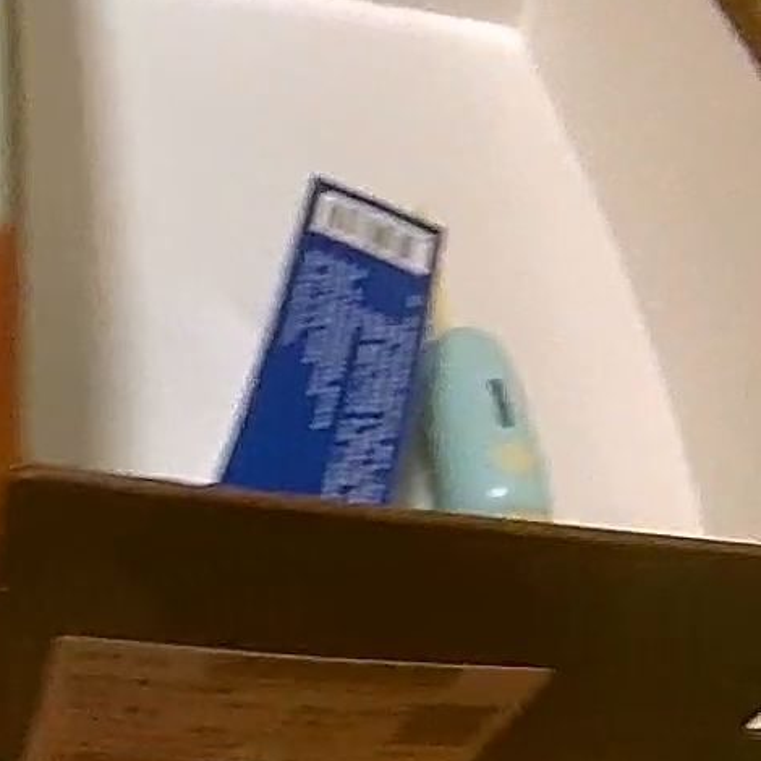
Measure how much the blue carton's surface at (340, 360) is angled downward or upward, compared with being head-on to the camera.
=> Up by 44°
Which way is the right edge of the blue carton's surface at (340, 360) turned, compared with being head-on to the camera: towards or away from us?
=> Away
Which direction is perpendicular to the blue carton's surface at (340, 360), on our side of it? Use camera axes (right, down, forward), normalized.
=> [0.35, -0.64, -0.68]
